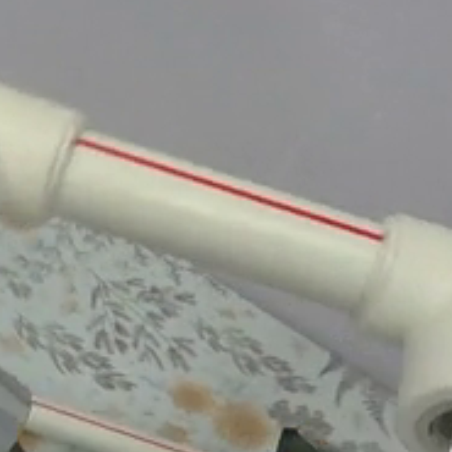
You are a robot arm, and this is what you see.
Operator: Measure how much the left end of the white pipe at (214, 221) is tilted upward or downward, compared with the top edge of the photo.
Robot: up by 19°
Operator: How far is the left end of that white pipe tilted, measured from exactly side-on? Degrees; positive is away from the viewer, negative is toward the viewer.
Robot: -3
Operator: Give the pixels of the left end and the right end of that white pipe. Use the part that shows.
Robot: (65, 169) and (370, 275)
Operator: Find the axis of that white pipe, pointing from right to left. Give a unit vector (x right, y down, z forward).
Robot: (-0.94, -0.34, -0.06)
